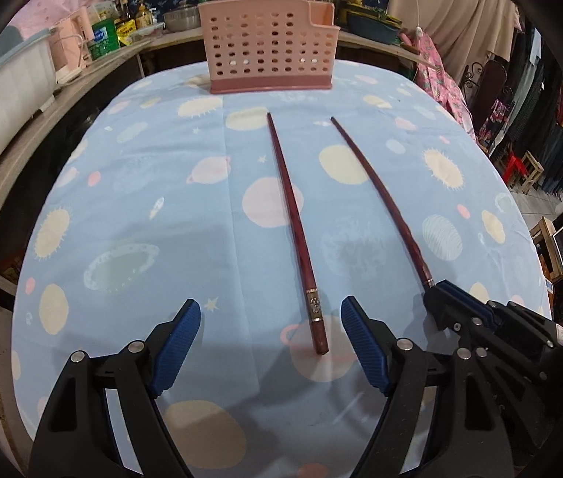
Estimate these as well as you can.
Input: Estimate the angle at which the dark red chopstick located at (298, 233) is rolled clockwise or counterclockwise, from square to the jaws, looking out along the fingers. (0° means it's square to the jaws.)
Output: CCW by 10°
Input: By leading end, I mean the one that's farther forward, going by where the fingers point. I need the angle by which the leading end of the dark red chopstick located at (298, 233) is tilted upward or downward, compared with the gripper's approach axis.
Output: up by 45°
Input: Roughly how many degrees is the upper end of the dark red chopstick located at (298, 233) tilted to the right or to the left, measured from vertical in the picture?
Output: left by 13°
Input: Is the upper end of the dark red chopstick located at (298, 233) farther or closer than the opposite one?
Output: farther
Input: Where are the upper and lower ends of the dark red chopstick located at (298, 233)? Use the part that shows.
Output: (268, 113) and (322, 354)
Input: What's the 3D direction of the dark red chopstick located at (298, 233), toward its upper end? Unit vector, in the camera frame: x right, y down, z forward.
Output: (-0.16, -0.87, 0.47)
